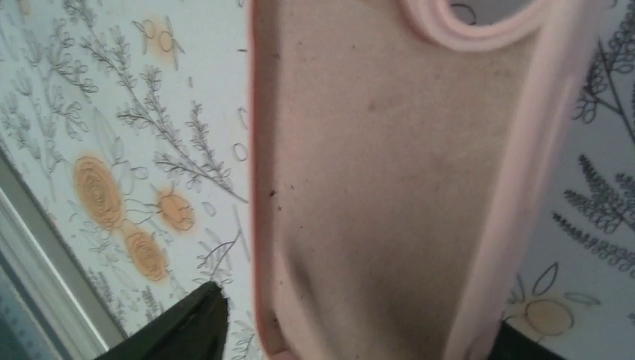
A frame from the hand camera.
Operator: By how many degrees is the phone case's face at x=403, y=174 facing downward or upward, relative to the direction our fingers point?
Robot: Up by 8 degrees.
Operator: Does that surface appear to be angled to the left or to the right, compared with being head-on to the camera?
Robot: Left.
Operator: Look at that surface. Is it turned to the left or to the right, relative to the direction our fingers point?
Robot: Left.
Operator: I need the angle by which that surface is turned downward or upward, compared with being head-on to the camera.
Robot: Down by 15 degrees.
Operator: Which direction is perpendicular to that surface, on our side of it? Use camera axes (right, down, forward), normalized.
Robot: x=-0.45, y=0.27, z=-0.85
